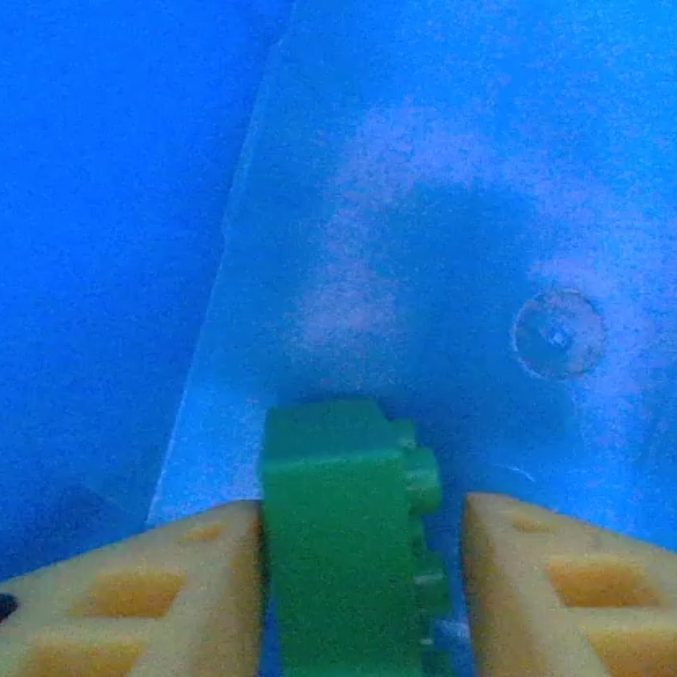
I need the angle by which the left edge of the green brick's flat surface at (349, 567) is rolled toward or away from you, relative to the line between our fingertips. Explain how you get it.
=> Normal (right, down, forward): [-0.02, 0.15, -0.99]
Line between the fingertips: [1.00, -0.02, -0.04]
Result: toward by 1°
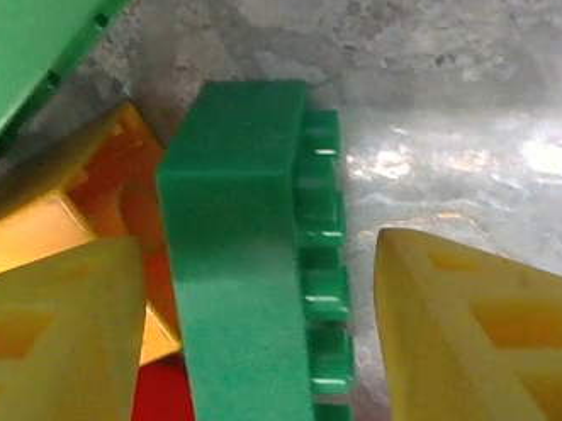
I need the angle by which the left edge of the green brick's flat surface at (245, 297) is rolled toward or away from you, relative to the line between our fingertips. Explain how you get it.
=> Normal (right, down, forward): [-0.10, 0.59, -0.80]
Line between the fingertips: [1.00, -0.02, 0.03]
Result: away by 8°
